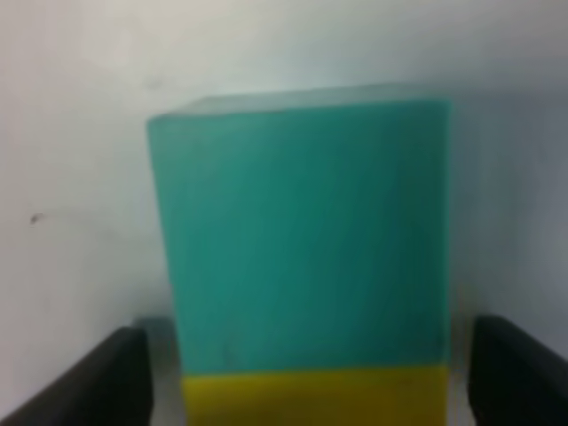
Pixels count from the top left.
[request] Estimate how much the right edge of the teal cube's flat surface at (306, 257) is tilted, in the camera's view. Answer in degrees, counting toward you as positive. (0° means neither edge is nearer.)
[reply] -2
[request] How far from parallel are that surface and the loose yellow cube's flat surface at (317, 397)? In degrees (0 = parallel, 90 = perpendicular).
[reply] 1 degree
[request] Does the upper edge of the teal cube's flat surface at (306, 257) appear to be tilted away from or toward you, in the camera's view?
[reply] toward
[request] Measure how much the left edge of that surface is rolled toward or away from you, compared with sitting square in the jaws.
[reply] away by 2 degrees
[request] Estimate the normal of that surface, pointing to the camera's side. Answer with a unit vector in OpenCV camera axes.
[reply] x=-0.01, y=0.28, z=-0.96
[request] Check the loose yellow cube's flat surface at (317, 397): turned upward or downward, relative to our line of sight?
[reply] down
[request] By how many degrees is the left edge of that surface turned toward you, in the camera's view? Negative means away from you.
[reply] 3
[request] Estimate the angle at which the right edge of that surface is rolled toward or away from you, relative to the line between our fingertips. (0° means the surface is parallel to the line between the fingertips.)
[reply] toward by 2 degrees
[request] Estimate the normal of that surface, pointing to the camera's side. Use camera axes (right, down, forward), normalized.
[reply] x=-0.01, y=0.26, z=-0.97
